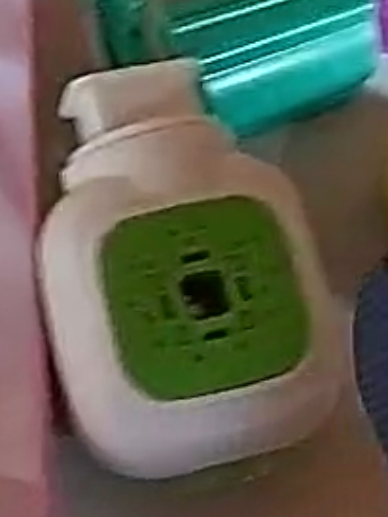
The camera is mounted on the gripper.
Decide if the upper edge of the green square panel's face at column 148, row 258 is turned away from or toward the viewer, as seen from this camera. Away.
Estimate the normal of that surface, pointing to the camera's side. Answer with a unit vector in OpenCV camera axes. (0.15, -0.27, -0.95)
